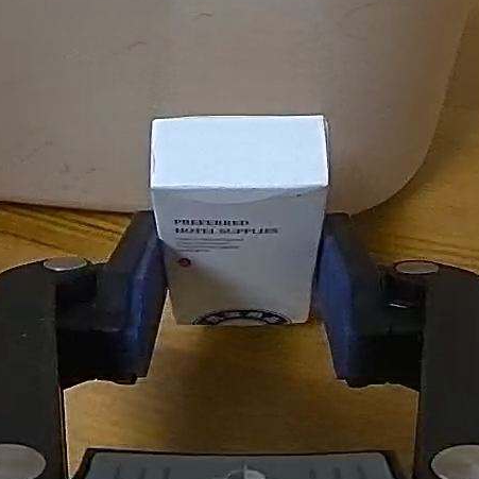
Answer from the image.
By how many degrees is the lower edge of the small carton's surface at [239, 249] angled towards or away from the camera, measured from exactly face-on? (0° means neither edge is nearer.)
54 deg away from the camera

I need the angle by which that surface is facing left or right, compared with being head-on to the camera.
1 deg right

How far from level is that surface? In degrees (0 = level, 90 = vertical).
88 deg

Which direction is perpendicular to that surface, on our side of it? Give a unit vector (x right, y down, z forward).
[0.01, 0.80, -0.60]

